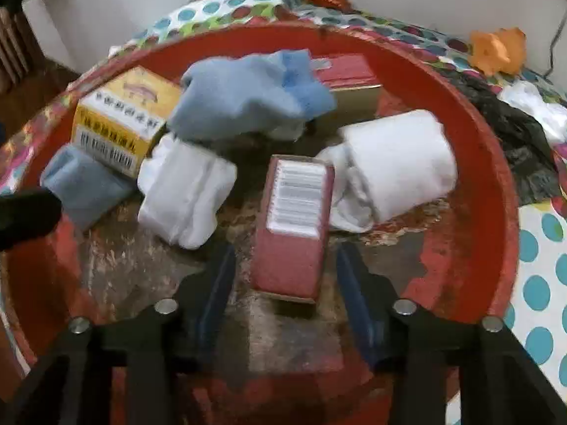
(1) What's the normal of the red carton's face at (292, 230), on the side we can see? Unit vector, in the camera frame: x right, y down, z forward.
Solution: [-0.10, -0.19, -0.98]
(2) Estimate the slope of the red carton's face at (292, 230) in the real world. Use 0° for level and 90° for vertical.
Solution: 20 deg
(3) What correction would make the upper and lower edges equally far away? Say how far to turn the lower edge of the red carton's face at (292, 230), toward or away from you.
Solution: Turn it 8 deg away from me
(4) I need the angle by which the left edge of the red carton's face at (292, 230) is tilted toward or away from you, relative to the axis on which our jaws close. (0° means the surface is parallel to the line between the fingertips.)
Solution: 6 deg away
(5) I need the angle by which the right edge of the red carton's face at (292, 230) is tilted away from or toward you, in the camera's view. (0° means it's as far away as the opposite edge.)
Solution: 4 deg toward
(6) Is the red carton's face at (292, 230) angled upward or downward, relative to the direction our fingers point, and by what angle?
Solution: 34 deg up
